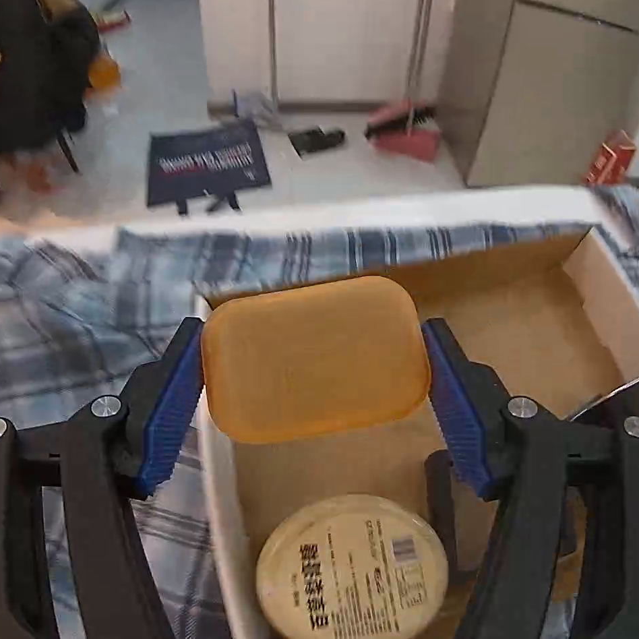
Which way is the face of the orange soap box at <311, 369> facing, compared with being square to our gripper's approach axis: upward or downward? upward
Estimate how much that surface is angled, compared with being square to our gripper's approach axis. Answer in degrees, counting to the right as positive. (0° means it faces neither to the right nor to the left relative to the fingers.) 4
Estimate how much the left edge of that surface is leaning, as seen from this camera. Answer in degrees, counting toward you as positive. 3
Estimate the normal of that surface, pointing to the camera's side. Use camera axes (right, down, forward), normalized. [0.08, -0.23, -0.97]
